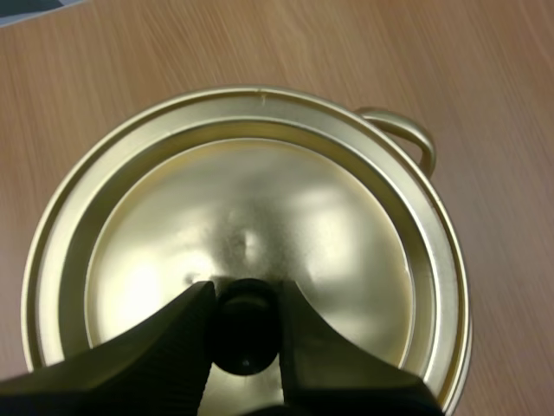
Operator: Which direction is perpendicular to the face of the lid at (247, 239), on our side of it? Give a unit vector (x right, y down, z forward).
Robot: x=-0.01, y=-0.06, z=-1.00
